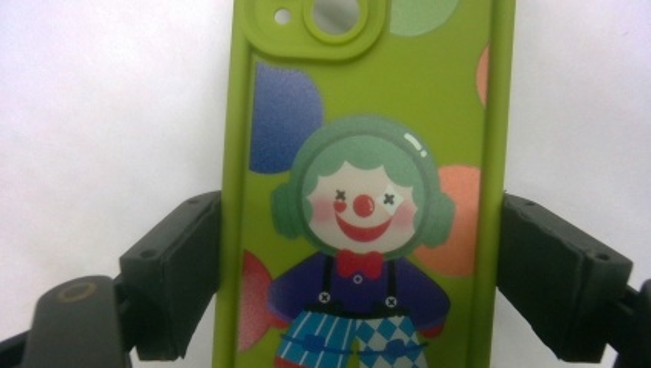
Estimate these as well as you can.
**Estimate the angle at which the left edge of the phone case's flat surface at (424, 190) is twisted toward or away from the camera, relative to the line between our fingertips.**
Away from the camera by 2°.

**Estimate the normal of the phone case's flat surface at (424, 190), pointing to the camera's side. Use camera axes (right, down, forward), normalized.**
(-0.02, -0.01, -1.00)

